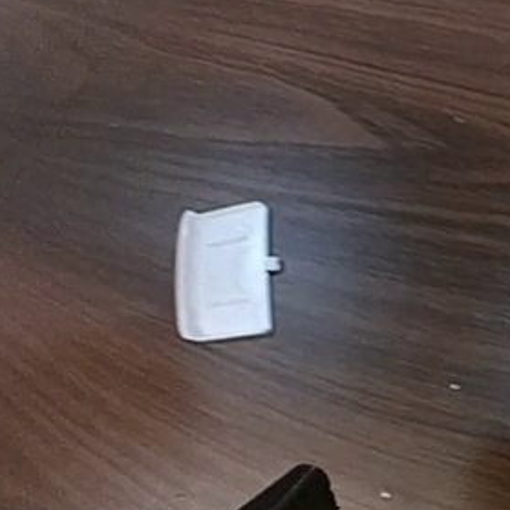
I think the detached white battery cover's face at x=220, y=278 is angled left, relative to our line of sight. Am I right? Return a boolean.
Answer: True
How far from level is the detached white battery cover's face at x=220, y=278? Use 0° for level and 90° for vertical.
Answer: 1°.
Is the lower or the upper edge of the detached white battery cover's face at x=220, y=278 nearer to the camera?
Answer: The lower edge.
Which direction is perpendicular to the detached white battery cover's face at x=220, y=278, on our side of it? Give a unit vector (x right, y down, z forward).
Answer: (-0.48, -0.27, -0.83)
